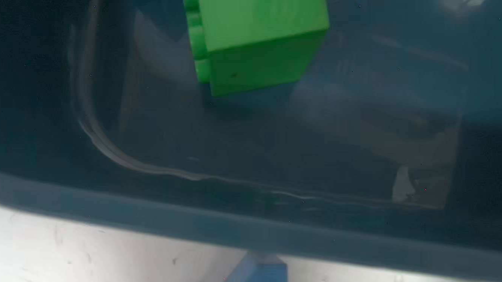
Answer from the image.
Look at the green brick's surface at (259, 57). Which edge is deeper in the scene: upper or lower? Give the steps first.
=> Normal (right, down, forward): [0.20, 0.95, -0.25]
Result: Lower
